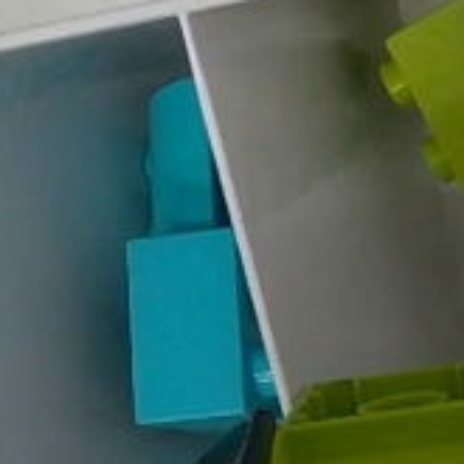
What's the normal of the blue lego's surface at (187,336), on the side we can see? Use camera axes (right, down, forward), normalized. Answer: x=-0.31, y=-0.20, z=-0.93
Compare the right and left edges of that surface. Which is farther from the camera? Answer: the left edge
